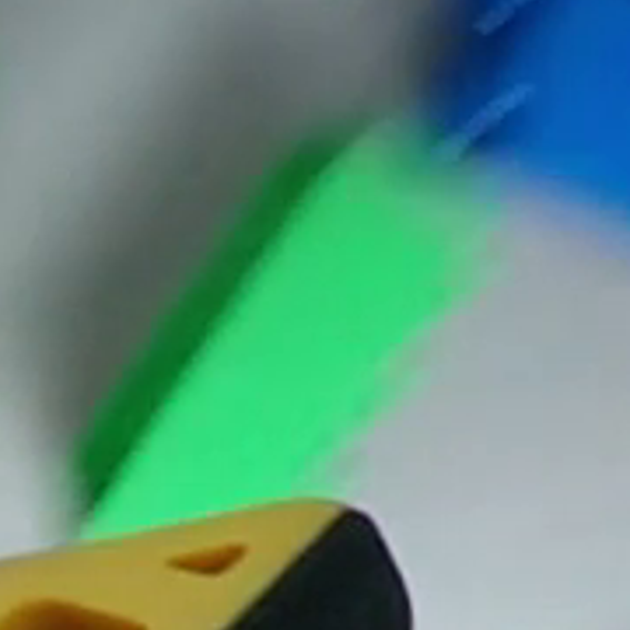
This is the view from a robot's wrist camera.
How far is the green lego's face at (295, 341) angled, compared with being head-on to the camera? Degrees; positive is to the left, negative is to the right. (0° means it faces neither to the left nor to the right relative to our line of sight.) -16
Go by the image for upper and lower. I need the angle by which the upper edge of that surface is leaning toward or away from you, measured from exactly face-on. 11 deg toward
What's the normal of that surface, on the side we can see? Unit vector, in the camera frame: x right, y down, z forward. (0.28, 0.17, -0.95)
